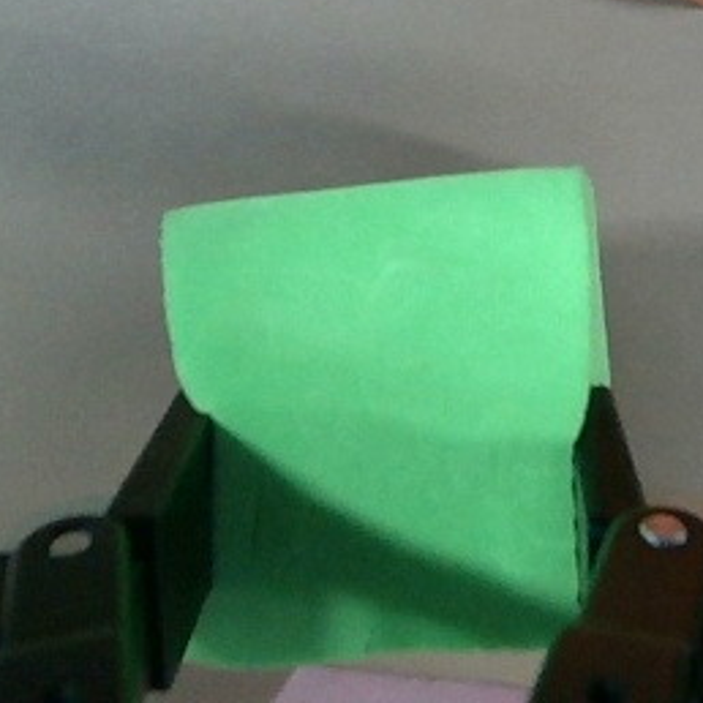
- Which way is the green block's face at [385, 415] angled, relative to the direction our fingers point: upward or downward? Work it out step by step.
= Normal (right, down, forward): x=-0.22, y=0.14, z=-0.97
Fingers: x=0.09, y=-0.38, z=0.92
Result: upward
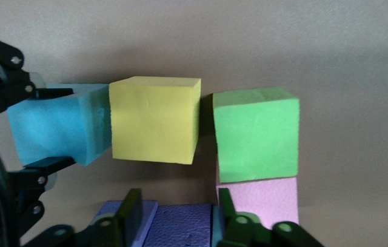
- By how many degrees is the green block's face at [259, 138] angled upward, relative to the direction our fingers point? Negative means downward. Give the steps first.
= Normal (right, down, forward): x=-0.10, y=0.29, z=-0.95
Fingers: x=0.00, y=-0.16, z=0.99
Result: -8
